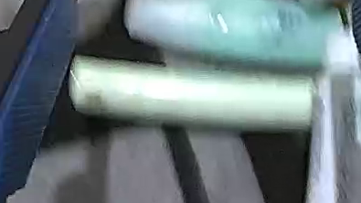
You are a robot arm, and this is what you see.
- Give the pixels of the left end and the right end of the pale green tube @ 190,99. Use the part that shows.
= 68,81 and 313,108
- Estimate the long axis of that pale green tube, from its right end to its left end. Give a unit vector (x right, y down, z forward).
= [-0.99, -0.11, 0.01]
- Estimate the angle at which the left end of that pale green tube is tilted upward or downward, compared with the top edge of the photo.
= 6° upward
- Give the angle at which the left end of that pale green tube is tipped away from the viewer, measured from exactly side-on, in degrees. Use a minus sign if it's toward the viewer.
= -1
